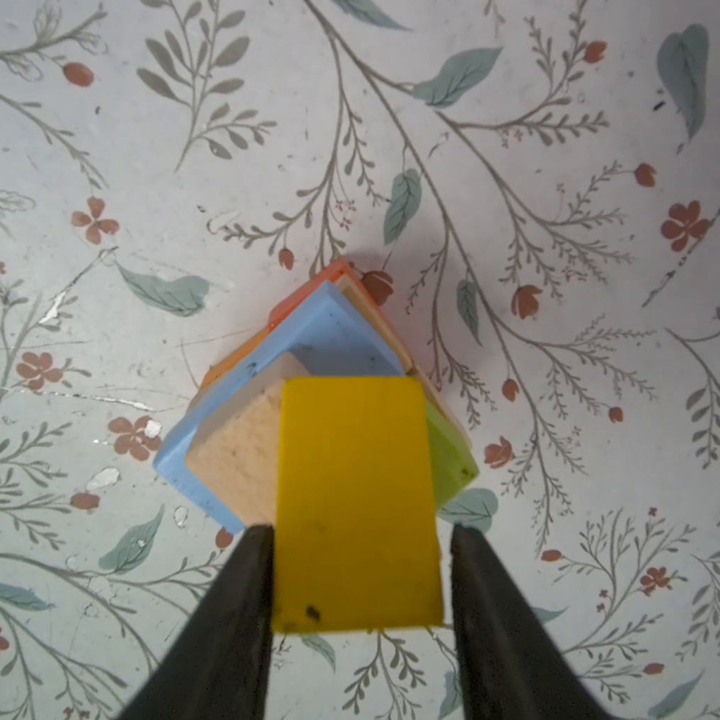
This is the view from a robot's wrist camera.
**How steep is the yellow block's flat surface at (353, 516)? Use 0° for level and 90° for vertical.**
42 degrees

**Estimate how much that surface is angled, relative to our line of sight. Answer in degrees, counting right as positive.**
2

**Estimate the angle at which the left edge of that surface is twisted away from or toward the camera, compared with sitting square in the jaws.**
3 degrees toward the camera

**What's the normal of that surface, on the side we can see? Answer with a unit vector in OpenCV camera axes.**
x=0.05, y=-0.33, z=-0.94

